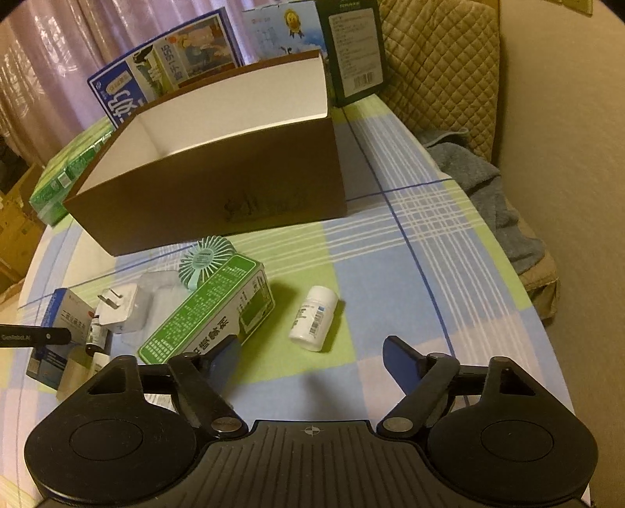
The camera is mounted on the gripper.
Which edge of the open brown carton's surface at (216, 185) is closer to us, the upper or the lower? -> upper
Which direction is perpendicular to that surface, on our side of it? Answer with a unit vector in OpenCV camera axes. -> (0.01, 0.81, -0.58)
